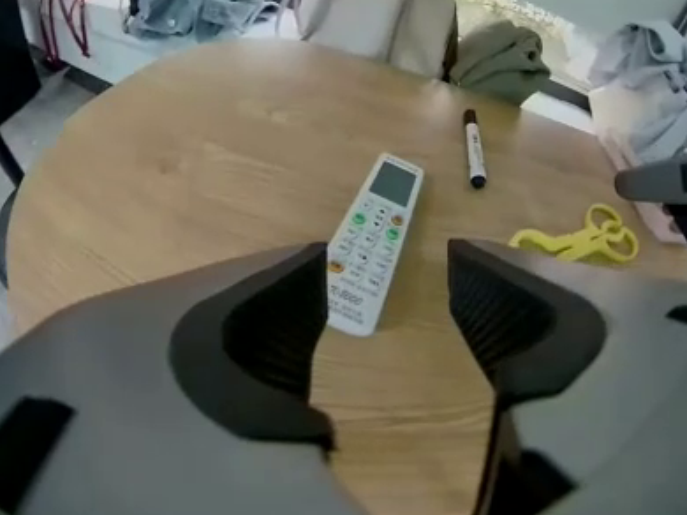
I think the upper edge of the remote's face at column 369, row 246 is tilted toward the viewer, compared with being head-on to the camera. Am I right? no
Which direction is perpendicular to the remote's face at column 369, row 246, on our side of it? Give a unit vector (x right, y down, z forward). [0.21, -0.40, -0.89]
